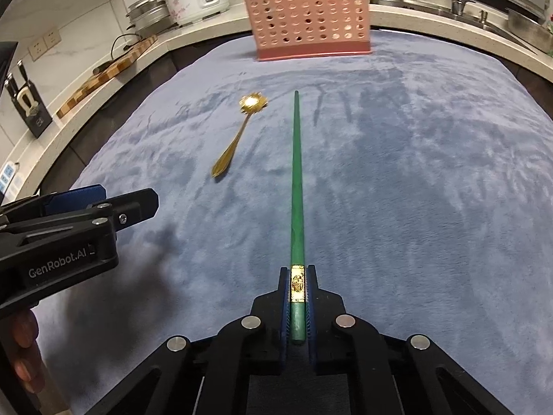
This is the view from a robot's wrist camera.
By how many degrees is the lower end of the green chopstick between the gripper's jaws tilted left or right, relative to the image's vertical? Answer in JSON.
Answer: {"direction": "none", "degrees": 0}
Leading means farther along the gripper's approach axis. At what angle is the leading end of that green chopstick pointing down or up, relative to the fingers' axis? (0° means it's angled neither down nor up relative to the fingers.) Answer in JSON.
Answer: {"direction": "up", "degrees": 37}
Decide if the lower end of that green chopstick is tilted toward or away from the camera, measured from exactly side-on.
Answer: Toward
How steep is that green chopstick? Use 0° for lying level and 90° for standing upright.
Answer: 5 degrees
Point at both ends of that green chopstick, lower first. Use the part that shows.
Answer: <298, 343> and <296, 90>
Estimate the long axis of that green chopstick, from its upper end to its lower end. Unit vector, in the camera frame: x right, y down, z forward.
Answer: (-0.05, 0.77, -0.64)
